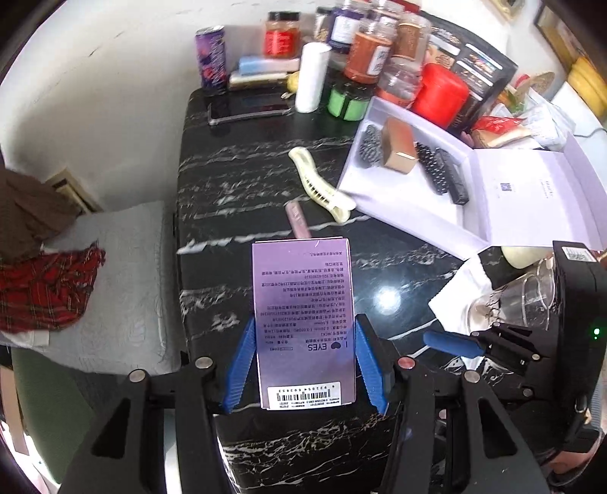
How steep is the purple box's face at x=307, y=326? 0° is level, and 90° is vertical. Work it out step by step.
Normal (right, down, forward): (0.05, -0.22, -0.97)
Up: (0.13, -0.39, -0.91)
Result: 11°

